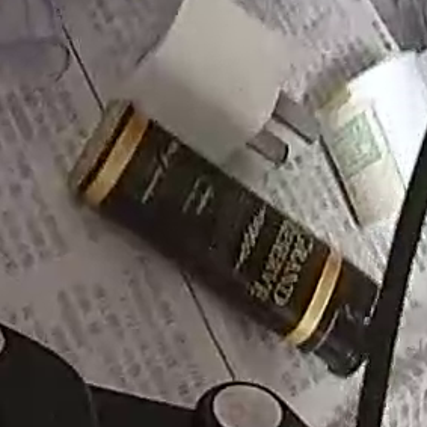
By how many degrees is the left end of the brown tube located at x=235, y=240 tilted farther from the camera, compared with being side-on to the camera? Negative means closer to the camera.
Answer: -17
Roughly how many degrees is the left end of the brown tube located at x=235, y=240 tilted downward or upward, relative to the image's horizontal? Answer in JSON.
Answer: {"direction": "up", "degrees": 36}
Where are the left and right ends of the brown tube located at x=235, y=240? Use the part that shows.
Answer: x=90, y=136 and x=377, y=343
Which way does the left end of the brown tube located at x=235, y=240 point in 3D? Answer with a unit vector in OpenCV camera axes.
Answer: [-0.79, -0.56, -0.25]
